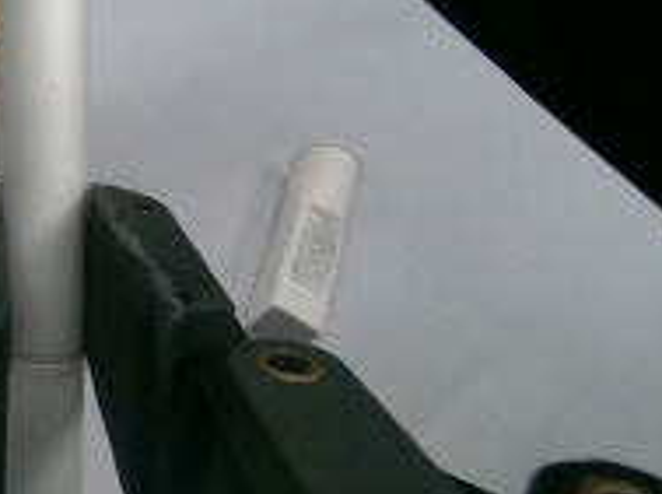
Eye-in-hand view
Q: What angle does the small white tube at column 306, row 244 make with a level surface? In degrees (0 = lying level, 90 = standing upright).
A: 3°
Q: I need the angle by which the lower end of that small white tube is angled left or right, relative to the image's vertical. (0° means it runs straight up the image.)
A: Left by 14°
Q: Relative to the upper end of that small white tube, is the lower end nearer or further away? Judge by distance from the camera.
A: Nearer
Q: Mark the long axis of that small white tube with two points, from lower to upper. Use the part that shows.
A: column 282, row 341 and column 330, row 144
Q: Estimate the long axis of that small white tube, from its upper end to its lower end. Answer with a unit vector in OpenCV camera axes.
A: (-0.13, 0.69, -0.71)
